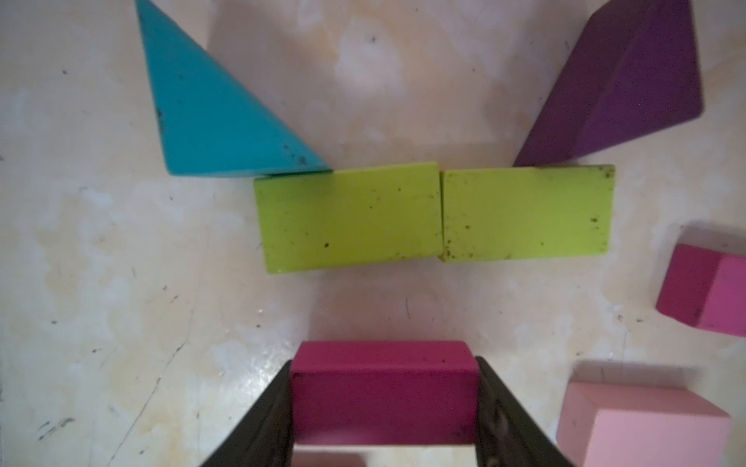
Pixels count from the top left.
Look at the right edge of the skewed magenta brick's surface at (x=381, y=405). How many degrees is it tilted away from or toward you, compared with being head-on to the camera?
away from me by 3°
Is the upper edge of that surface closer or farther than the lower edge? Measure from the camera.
closer
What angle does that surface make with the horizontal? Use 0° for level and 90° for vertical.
3°
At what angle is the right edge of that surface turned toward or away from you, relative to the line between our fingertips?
away from me by 1°
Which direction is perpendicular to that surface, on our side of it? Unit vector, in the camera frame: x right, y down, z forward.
x=0.01, y=0.16, z=-0.99
